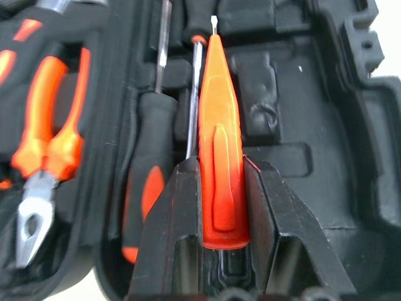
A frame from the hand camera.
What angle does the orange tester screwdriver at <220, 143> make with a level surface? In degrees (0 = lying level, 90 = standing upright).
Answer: 7 degrees.
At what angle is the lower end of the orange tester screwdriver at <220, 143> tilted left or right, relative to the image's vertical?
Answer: Right by 3 degrees.
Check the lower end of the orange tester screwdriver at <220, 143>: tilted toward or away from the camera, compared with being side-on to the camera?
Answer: Toward the camera.
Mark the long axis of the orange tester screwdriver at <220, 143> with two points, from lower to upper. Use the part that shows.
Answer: <226, 249> and <214, 34>
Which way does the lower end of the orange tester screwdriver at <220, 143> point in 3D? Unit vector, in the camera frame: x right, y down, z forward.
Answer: (0.01, 0.87, -0.49)
